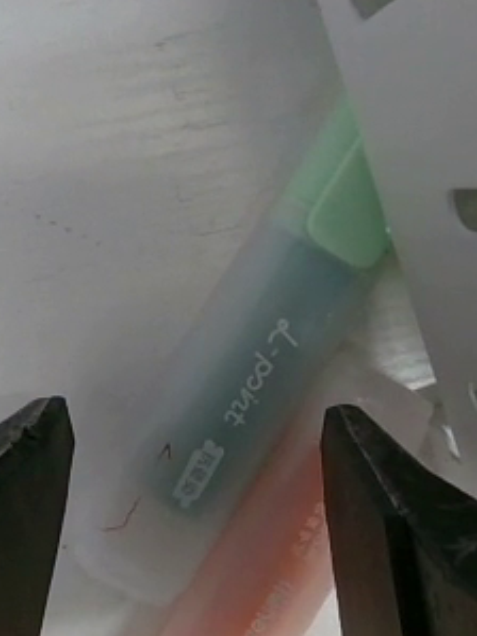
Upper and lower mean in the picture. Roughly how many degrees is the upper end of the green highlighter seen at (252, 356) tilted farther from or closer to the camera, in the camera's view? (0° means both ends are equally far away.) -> Closer by 5°
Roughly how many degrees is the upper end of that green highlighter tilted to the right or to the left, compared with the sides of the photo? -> Right by 29°
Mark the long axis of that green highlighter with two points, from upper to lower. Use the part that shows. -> (382, 124) and (122, 589)
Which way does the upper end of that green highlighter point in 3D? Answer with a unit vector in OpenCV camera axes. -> [0.49, -0.87, -0.05]
